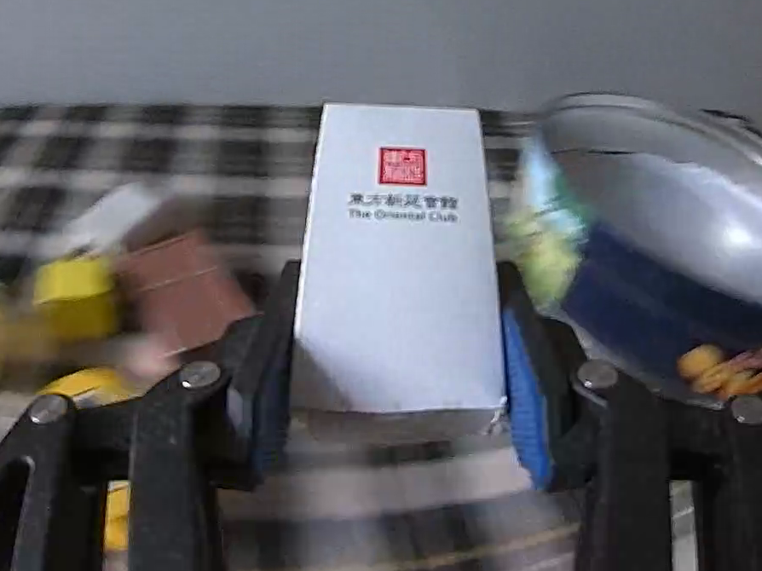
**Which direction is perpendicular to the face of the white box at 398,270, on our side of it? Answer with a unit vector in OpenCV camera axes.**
[0.03, -0.39, -0.92]

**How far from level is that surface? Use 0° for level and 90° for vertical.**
22 degrees

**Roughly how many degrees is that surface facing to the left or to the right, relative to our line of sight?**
4 degrees to the right

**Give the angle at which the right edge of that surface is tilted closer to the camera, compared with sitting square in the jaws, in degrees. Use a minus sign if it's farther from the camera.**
-3

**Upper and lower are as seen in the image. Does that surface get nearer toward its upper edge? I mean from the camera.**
No

